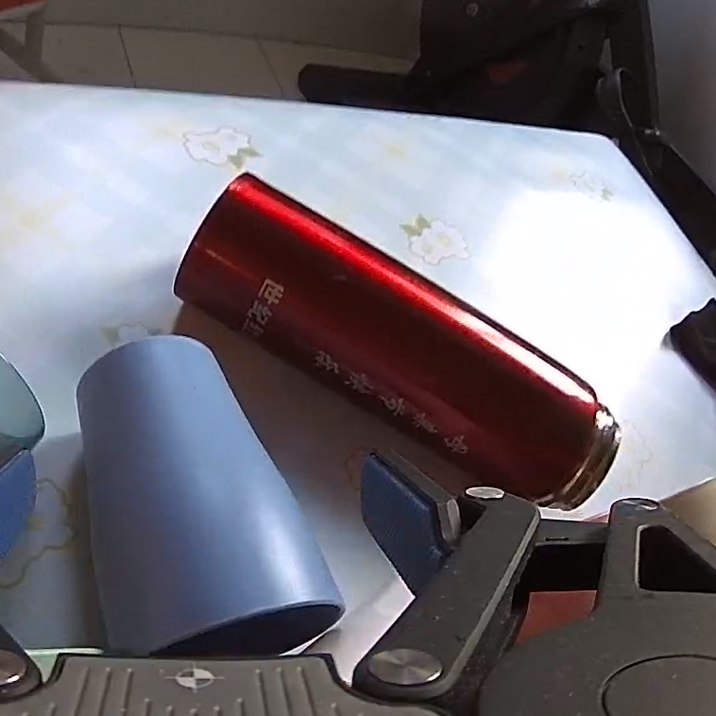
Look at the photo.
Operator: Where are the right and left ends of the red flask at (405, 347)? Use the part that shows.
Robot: (605, 473) and (201, 224)
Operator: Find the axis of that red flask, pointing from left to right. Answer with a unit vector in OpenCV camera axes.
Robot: (0.85, 0.52, 0.08)
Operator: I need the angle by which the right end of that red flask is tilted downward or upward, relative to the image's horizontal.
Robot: Downward by 32 degrees.
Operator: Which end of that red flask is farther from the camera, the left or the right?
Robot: The right end.
